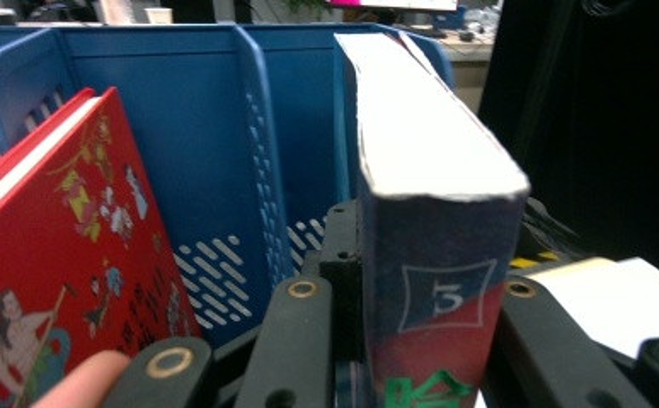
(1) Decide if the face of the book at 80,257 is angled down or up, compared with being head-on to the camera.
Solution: Up
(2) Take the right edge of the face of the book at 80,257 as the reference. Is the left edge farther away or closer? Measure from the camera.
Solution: Closer
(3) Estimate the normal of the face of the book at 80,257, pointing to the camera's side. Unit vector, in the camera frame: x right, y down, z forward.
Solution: x=0.97, y=-0.16, z=0.17
